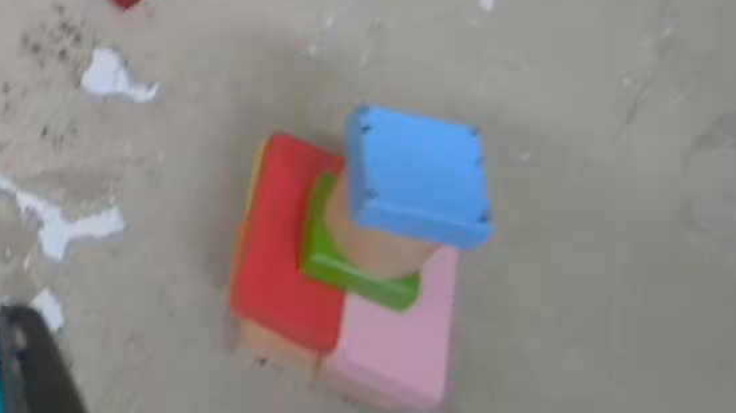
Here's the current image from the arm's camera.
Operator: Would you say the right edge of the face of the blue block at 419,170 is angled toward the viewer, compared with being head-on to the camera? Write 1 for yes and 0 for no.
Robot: 0
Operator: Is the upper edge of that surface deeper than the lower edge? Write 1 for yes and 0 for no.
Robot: 1
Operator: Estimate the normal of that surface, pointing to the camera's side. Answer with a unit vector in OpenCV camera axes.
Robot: [0.29, -0.39, -0.87]
